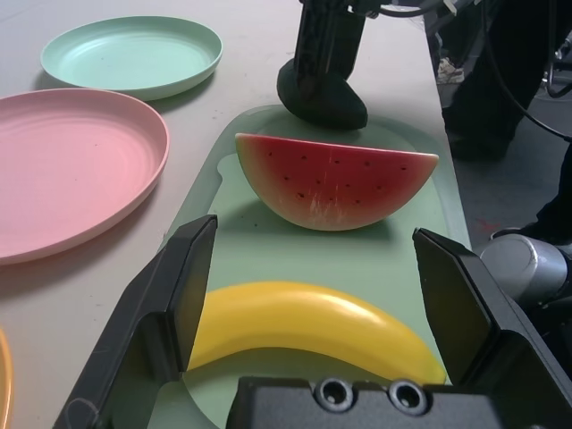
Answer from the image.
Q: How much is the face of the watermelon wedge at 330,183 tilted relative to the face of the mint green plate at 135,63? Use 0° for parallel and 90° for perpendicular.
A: 67 deg
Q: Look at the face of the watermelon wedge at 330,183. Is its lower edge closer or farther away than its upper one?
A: farther away
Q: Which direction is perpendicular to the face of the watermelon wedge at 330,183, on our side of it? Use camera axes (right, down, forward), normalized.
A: (-0.05, 0.44, -0.90)
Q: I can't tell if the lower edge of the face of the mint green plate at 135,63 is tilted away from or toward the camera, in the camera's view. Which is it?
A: toward
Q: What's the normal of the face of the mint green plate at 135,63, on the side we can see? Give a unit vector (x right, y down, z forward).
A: (0.07, -0.66, -0.75)
